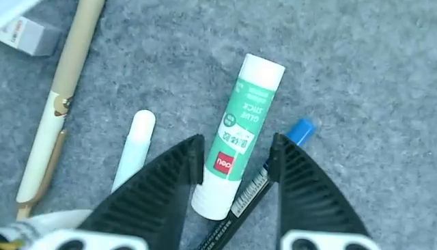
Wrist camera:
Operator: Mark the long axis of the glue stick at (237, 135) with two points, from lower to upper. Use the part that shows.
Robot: (205, 218) and (266, 59)
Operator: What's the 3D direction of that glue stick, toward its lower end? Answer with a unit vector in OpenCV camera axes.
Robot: x=-0.34, y=0.91, z=0.24
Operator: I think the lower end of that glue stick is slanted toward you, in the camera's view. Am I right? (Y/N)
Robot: N
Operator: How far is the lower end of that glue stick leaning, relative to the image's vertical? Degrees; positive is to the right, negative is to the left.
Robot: -21
